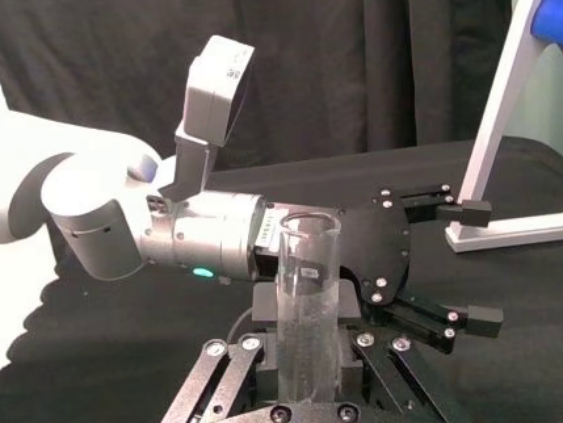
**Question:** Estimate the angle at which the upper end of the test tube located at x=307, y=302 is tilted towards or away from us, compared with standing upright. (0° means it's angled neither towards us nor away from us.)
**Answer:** 20 degrees away from us

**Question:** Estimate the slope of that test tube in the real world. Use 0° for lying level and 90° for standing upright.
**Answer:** 68 degrees

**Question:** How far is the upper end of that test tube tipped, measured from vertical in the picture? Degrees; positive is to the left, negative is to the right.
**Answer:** -1

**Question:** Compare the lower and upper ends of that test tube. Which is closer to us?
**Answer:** the upper end

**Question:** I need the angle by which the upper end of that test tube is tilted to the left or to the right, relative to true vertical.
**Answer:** 9 degrees to the right

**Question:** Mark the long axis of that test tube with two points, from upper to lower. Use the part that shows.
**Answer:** x=309, y=211 and x=305, y=403

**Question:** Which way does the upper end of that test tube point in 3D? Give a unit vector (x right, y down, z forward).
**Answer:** (0.02, -0.98, -0.18)

